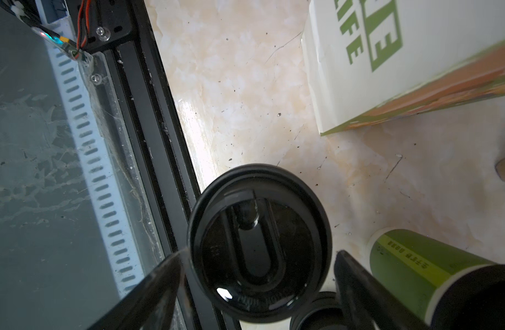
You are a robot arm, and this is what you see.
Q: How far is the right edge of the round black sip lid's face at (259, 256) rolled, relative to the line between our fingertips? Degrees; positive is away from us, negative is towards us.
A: -4
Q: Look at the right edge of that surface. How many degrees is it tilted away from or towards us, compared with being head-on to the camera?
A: towards us by 3 deg
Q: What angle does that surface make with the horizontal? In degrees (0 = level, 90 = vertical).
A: 1 deg
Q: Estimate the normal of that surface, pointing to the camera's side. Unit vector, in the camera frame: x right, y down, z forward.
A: [-0.09, 0.05, -0.99]
